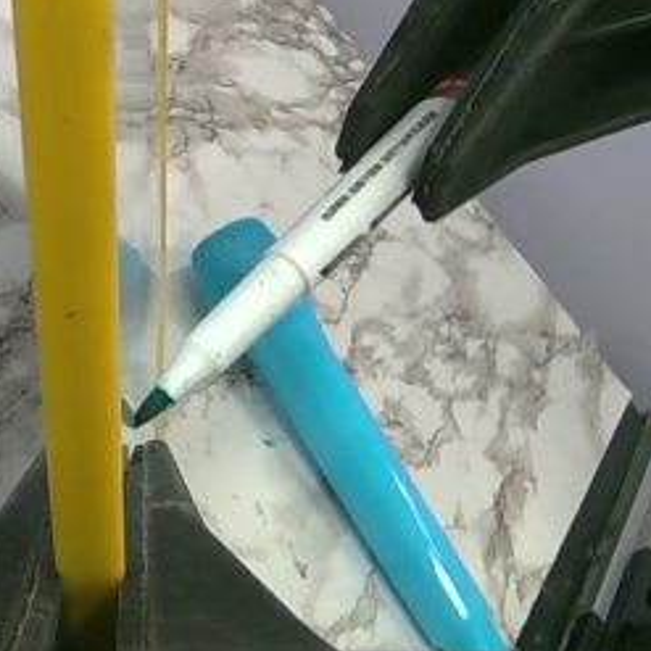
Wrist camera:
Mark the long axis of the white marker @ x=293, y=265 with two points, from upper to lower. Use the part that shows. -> x=460, y=96 and x=135, y=425
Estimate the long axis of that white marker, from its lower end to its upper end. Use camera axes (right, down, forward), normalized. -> [0.63, -0.67, 0.38]
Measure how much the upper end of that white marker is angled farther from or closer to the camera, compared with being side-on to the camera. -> 25 degrees farther
